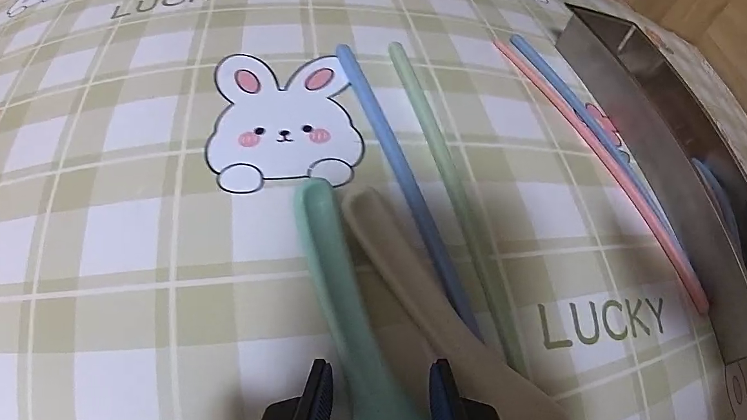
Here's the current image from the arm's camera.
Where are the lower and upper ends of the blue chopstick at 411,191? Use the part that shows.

475,341 and 340,44

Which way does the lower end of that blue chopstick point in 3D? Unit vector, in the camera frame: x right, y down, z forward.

(0.34, 0.84, -0.42)

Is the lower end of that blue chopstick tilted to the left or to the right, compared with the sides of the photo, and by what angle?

to the right by 24°

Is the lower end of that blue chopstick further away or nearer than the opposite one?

nearer

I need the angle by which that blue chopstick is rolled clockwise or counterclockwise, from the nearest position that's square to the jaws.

counterclockwise by 24°

